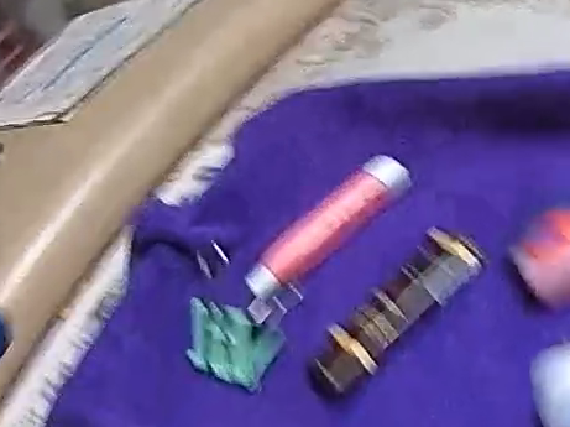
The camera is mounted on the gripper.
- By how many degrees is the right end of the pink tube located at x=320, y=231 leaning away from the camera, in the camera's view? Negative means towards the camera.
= 12
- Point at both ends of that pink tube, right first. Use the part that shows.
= x=401, y=164 and x=241, y=302
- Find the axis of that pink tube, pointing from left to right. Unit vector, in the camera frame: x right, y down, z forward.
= [0.76, -0.62, 0.19]
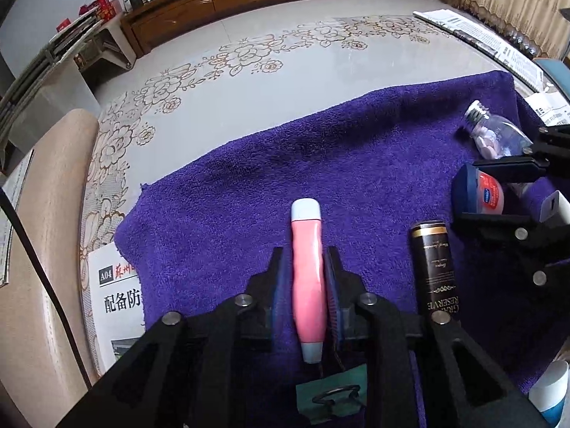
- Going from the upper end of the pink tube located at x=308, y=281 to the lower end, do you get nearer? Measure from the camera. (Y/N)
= Y
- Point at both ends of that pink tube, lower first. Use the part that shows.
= x=311, y=363 and x=305, y=198
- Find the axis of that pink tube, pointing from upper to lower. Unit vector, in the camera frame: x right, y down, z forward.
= [0.00, 0.92, -0.40]
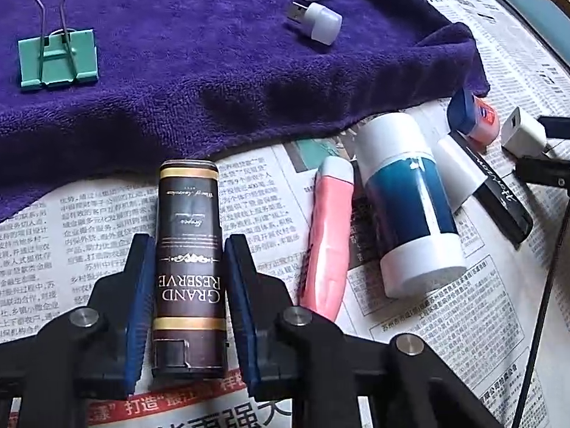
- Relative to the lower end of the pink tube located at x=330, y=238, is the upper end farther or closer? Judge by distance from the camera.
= farther
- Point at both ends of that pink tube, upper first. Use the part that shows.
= x=335, y=156 and x=320, y=319
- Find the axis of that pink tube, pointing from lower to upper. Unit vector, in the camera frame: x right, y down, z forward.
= [0.13, -0.83, 0.54]
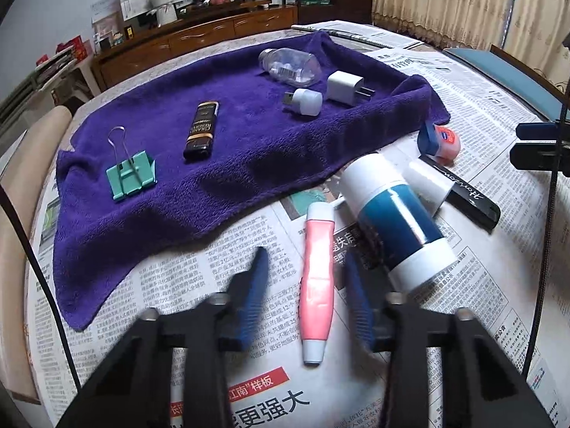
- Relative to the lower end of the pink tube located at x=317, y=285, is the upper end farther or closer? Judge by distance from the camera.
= farther
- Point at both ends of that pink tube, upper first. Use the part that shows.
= x=321, y=202 and x=311, y=367
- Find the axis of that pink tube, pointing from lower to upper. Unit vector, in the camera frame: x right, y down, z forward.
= [0.12, -0.84, 0.52]
